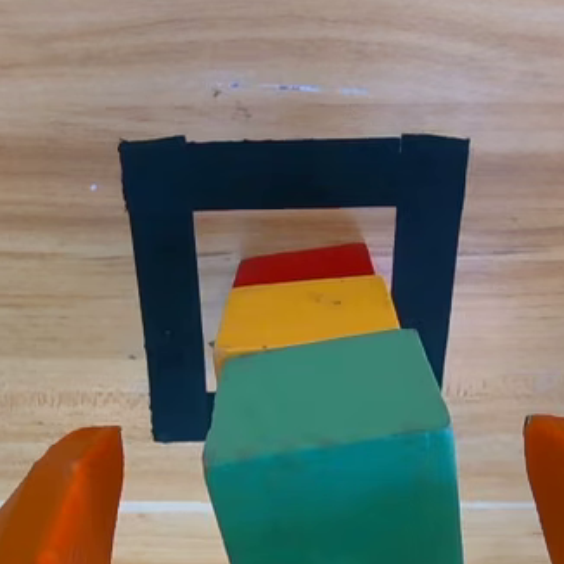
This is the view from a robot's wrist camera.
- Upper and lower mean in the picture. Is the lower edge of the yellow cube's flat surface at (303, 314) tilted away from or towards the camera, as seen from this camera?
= Towards
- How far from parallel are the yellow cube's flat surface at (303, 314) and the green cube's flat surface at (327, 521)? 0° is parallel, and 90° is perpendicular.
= 84°
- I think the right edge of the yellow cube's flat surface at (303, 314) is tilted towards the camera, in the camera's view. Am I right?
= Yep
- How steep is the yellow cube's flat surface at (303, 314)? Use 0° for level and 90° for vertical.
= 88°
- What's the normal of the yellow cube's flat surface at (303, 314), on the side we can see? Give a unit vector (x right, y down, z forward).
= [-0.11, -0.93, -0.34]
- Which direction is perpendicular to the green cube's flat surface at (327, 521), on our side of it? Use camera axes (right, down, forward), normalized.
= [0.04, 0.24, -0.97]
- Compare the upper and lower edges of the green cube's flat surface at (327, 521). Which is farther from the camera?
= Lower
